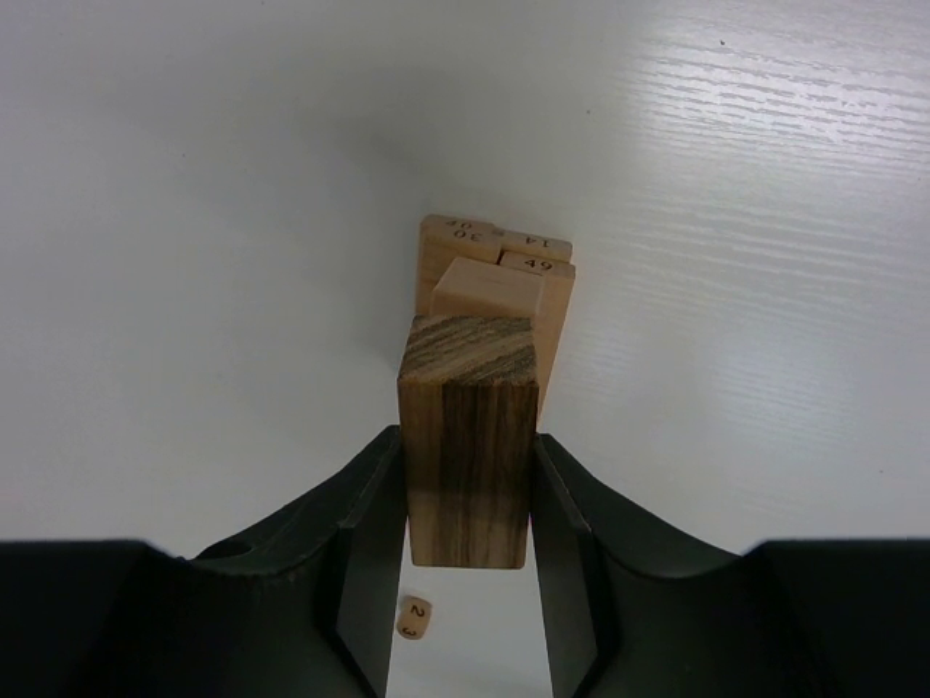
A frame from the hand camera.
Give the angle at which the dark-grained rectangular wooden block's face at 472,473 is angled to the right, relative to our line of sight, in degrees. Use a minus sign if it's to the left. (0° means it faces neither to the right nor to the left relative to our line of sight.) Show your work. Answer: Normal (right, down, forward): x=-0.05, y=0.48, z=-0.88
Result: -3
